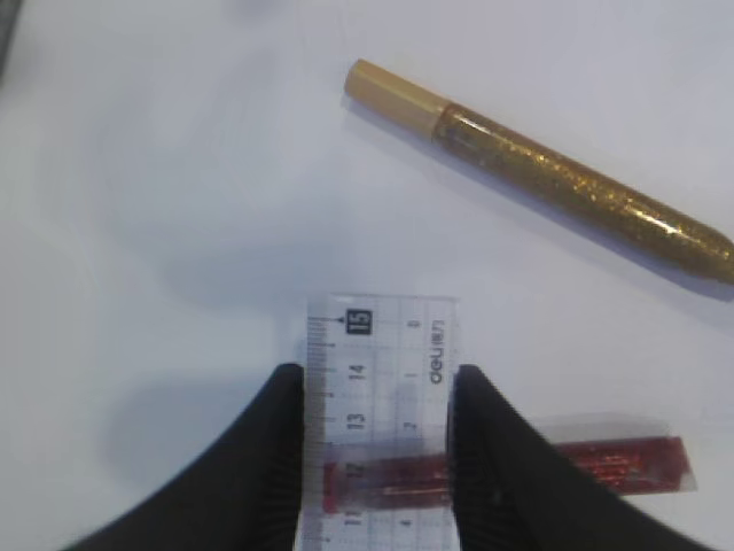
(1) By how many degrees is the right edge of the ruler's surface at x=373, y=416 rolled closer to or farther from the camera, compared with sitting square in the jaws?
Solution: 1 deg closer to the camera
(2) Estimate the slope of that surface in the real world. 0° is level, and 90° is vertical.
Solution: 11 deg
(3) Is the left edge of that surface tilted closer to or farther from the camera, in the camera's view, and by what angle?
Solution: 1 deg farther from the camera
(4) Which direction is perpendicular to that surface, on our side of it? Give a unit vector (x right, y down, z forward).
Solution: [-0.03, 0.06, -1.00]
